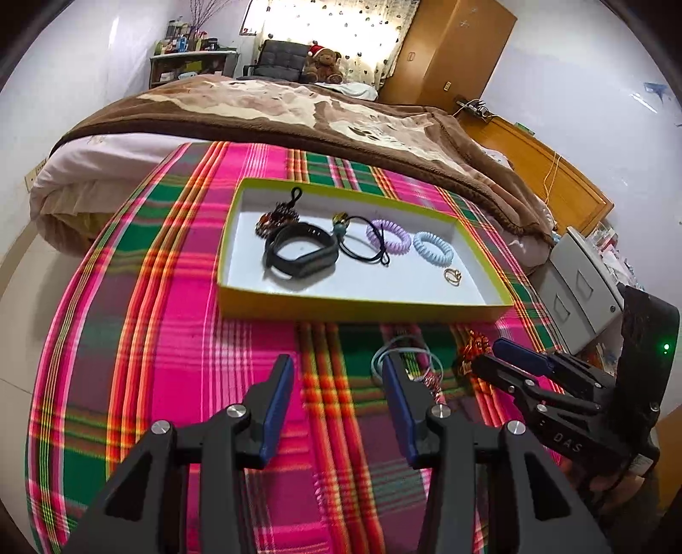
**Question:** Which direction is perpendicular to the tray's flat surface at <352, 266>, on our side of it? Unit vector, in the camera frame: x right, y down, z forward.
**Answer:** [0.30, -0.65, -0.69]

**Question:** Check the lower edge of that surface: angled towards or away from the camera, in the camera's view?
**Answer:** towards the camera

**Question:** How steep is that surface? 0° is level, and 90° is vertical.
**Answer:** 0°

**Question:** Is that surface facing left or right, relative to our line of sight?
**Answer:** right

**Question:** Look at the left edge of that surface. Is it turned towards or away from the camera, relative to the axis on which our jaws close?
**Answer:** towards the camera

